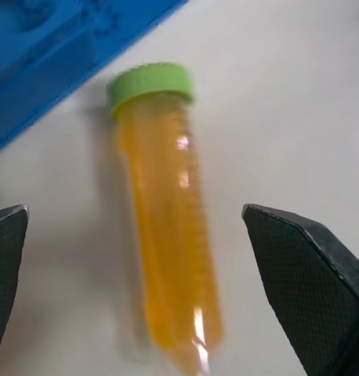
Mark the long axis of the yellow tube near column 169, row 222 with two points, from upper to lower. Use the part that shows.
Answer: column 148, row 86 and column 192, row 374
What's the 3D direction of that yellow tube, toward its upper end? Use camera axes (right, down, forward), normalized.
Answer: x=-0.16, y=-0.98, z=0.16
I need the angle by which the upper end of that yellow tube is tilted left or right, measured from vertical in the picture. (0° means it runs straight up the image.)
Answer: 9 deg left
